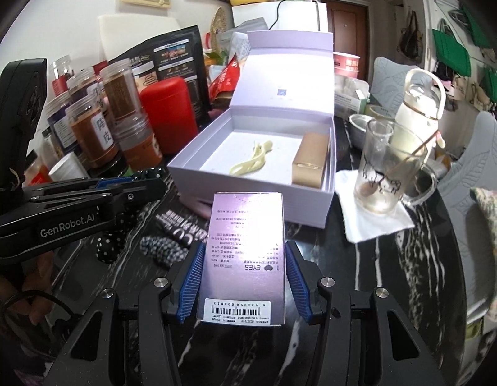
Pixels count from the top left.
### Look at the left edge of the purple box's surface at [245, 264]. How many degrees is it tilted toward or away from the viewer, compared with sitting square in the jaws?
Away by 5 degrees

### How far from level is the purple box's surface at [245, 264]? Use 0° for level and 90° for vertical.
9 degrees

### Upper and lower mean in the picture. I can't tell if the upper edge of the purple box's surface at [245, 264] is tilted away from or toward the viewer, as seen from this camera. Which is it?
Away

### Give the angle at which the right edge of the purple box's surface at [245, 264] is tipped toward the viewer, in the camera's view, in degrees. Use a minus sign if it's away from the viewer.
5

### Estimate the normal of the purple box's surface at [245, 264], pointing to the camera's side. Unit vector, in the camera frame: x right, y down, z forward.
(-0.07, -0.58, -0.81)

